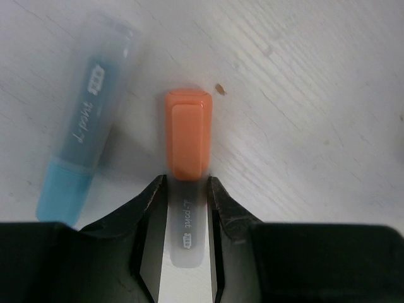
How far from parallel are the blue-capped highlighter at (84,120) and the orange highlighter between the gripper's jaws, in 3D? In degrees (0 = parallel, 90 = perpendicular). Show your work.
Ends: upper (115,18); lower (55,223)
Axis, lower to upper (right, down, forward): (0.40, -0.87, -0.28)
Other ends: upper (189,89); lower (187,267)
Other axis, lower to upper: (0.04, -0.89, -0.46)
Result: 24°
